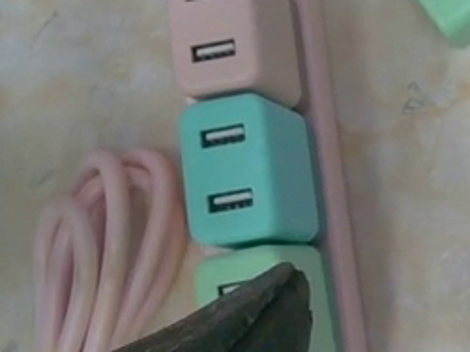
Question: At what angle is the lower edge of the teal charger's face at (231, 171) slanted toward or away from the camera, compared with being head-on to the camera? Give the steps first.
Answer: Normal (right, down, forward): x=-0.40, y=-0.11, z=-0.91
Result: 7 deg toward the camera

